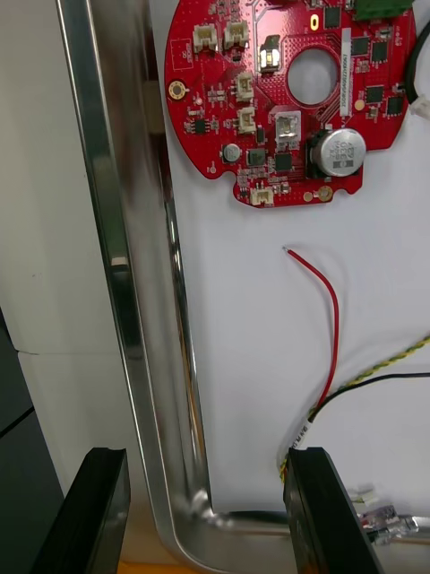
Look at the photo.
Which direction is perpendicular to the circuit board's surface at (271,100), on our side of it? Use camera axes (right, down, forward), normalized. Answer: x=0.02, y=0.34, z=-0.94
